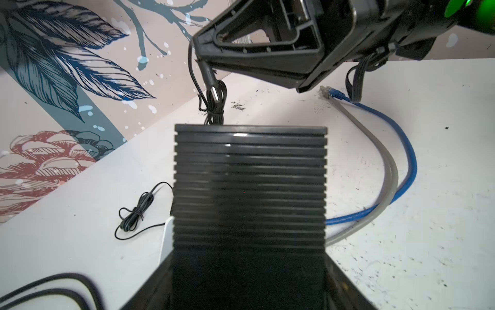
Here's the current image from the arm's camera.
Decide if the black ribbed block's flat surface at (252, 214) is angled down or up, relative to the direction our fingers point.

up

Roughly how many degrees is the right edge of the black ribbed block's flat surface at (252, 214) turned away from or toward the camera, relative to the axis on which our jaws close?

2 deg toward

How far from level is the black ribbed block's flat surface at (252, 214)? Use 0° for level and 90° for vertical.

50 deg

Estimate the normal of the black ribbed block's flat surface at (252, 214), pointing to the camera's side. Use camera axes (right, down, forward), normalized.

x=-0.01, y=-0.01, z=-1.00

